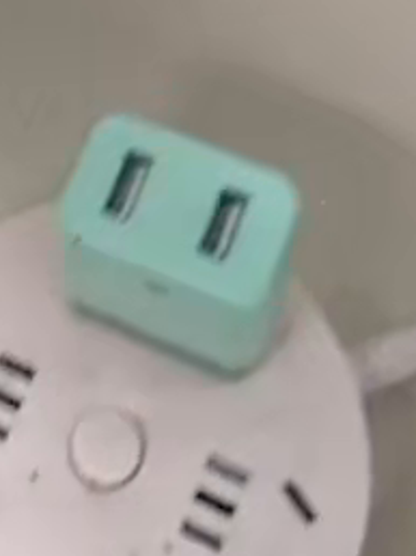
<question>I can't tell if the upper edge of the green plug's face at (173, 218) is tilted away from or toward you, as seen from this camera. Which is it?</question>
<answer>Away from me.</answer>
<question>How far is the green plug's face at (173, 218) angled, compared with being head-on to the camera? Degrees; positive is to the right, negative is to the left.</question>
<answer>1</answer>
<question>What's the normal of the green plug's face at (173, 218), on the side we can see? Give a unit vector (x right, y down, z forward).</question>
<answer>x=0.03, y=-0.33, z=-0.94</answer>
